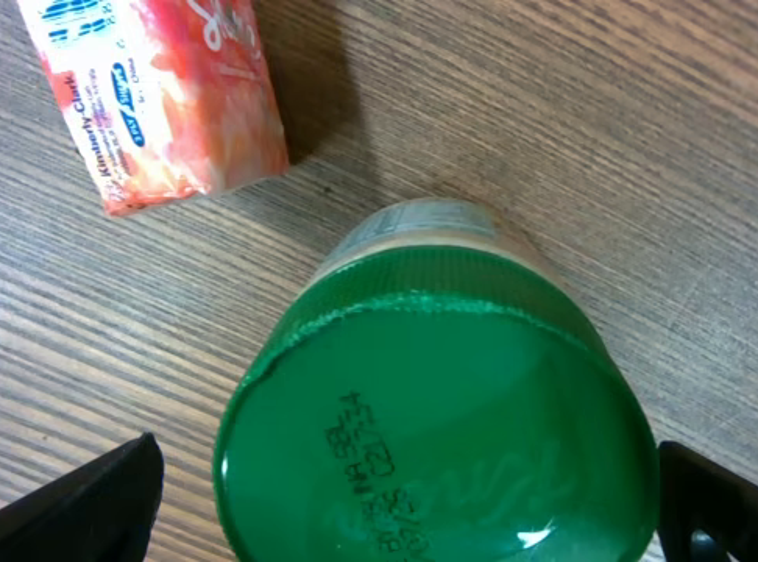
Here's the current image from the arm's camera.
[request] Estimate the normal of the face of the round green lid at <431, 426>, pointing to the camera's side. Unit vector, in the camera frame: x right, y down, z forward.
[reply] x=-0.08, y=0.23, z=-0.97
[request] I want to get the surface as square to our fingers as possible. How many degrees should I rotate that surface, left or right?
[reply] turn it 1 degree right
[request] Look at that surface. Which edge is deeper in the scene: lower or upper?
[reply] lower
